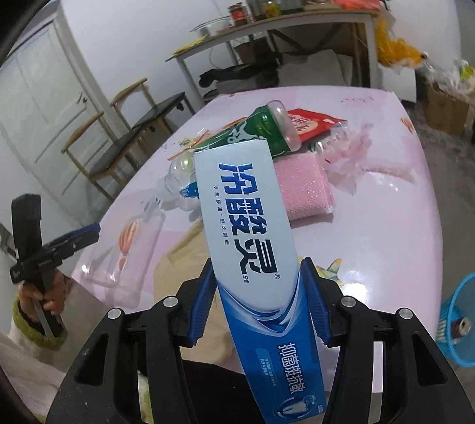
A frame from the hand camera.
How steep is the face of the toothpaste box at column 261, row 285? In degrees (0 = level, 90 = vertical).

27°

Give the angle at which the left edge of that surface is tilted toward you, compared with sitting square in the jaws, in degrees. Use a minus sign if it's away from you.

3

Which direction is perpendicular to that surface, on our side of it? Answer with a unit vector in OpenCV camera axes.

(-0.06, -0.32, -0.95)

